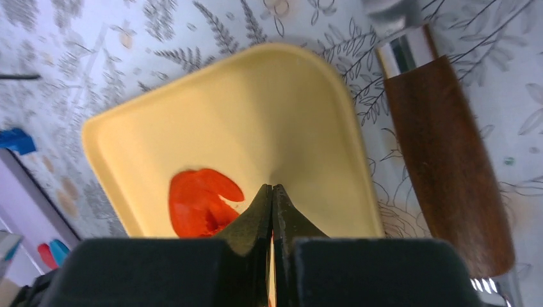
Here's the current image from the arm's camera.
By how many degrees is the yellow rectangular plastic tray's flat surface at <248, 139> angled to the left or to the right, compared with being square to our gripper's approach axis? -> Left by 31°.
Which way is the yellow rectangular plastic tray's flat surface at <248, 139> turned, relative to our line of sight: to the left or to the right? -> Left.
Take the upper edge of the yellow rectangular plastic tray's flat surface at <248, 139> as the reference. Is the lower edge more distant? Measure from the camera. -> Yep.
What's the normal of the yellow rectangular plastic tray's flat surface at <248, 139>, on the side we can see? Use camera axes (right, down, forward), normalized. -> x=-0.49, y=0.38, z=-0.79
